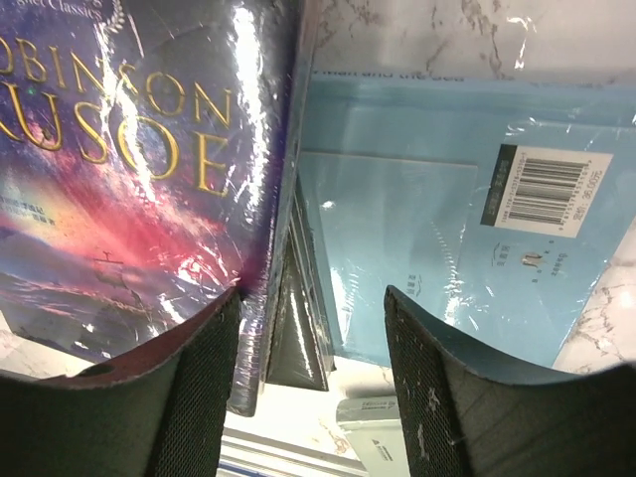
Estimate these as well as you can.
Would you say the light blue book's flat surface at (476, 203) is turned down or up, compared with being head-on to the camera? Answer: Down.
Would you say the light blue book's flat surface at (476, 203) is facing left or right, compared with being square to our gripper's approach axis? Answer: Left.
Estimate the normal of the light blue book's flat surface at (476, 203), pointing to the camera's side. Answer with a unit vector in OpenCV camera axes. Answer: x=-0.26, y=0.59, z=-0.77
